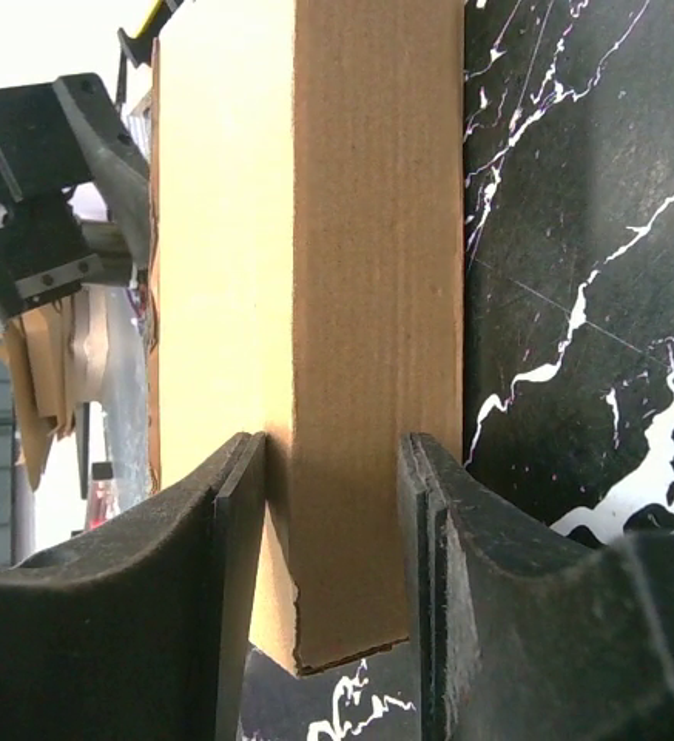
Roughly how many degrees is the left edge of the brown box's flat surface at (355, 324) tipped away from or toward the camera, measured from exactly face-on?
Toward by 31 degrees
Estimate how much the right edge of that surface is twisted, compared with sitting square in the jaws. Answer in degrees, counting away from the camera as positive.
30
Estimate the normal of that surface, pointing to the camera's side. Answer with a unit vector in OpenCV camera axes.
[0.48, 0.01, -0.88]
